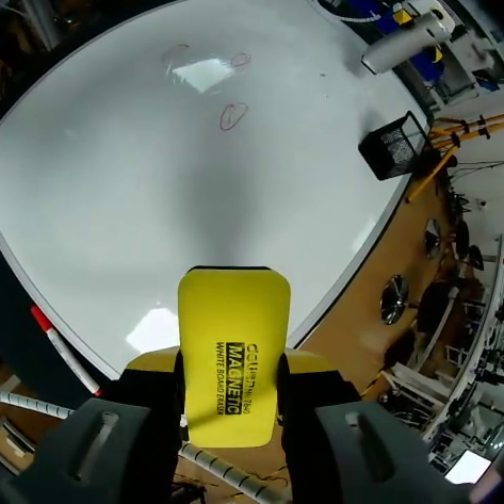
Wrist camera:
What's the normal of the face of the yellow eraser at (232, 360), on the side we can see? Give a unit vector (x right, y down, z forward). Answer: [0.11, -0.02, -0.99]
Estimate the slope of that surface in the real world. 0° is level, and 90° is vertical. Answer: 11°.
